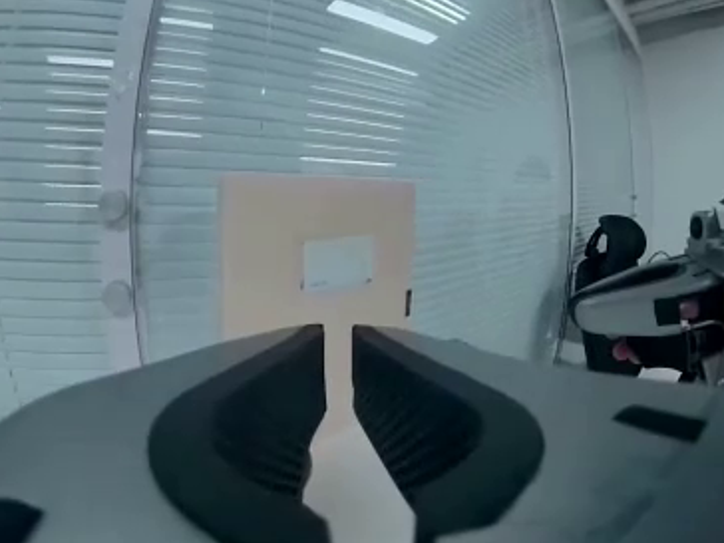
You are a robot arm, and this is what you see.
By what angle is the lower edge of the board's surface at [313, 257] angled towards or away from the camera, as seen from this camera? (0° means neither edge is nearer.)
12° away
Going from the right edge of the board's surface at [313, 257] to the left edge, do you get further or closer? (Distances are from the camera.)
Closer
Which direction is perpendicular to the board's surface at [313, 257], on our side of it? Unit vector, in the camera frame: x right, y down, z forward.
[0.54, 0.22, -0.81]
